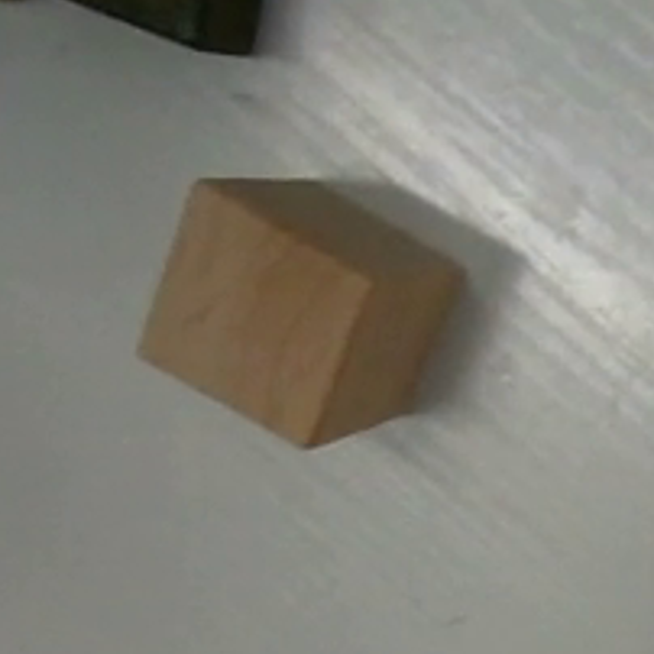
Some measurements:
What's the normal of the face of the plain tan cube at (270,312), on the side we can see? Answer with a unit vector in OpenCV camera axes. x=-0.49, y=0.10, z=-0.86
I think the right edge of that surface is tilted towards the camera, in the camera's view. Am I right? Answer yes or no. yes
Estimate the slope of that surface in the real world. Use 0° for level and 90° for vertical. 2 degrees
